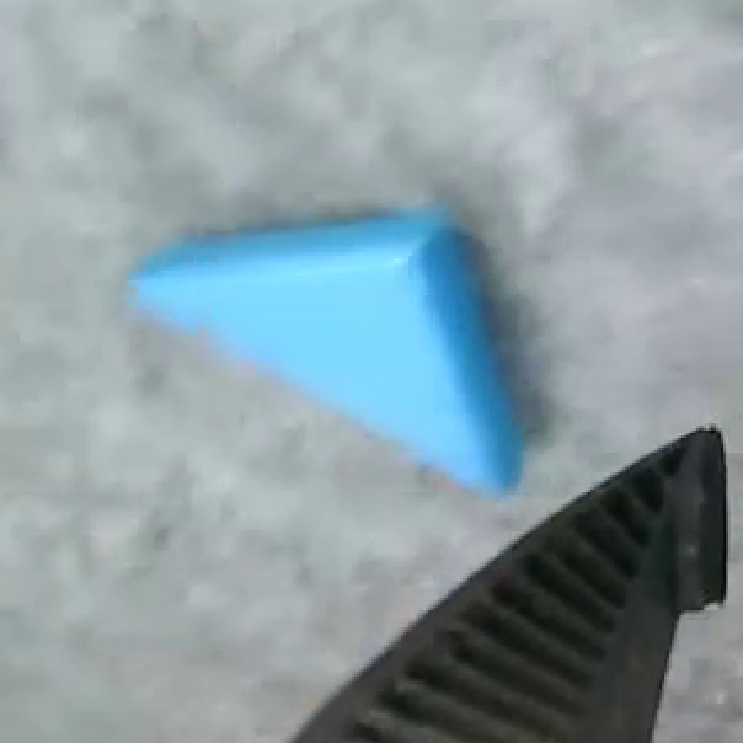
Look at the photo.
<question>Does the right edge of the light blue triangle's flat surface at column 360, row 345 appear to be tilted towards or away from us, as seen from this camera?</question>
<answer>Towards.</answer>
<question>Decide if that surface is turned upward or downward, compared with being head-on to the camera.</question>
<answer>Down.</answer>
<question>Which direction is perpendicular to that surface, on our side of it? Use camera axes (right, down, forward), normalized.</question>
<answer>[-0.34, 0.54, -0.77]</answer>
